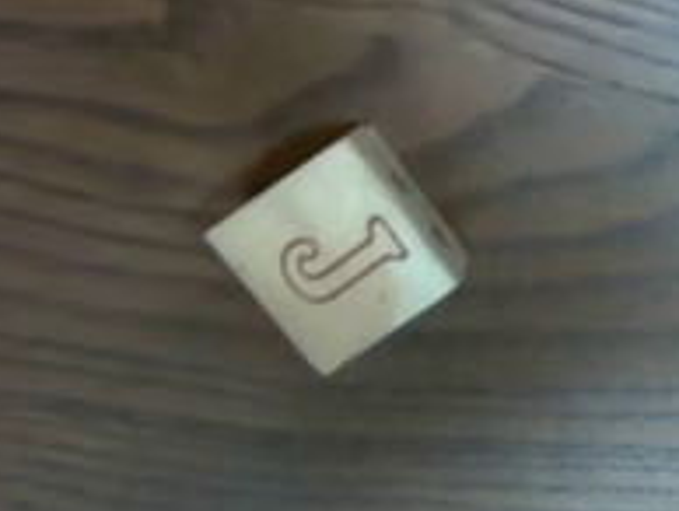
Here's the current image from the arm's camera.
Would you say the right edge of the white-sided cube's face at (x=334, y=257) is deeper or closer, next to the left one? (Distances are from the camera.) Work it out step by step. Normal (right, down, forward): (-0.17, 0.19, -0.97)
Result: closer
